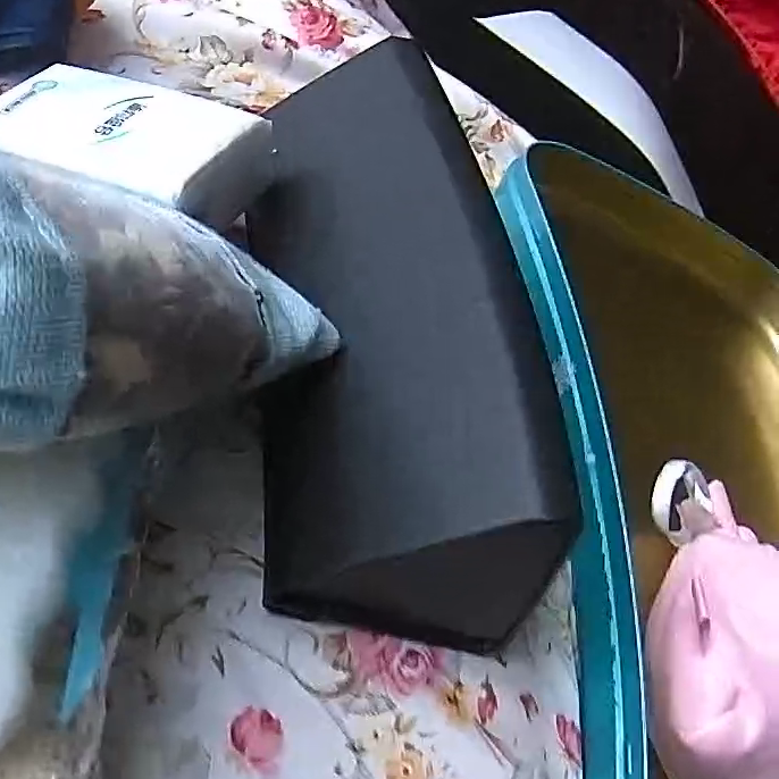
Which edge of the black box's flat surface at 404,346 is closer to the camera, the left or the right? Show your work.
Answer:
Normal (right, down, forward): x=-0.47, y=-0.50, z=-0.73
Result: The right edge.
